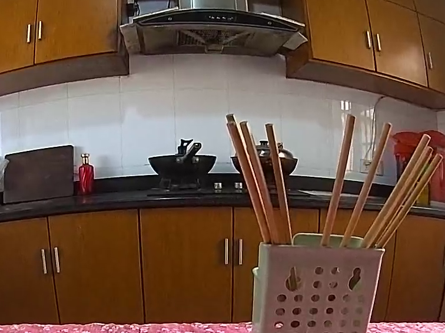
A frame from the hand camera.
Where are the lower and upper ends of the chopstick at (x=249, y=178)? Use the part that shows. (x=267, y=243) and (x=228, y=114)
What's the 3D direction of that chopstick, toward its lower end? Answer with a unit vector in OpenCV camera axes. (0.29, 0.89, 0.35)
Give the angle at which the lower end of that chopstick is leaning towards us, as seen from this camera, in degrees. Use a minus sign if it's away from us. -24
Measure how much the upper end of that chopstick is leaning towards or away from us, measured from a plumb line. towards by 25 degrees
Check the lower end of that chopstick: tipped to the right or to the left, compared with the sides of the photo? right
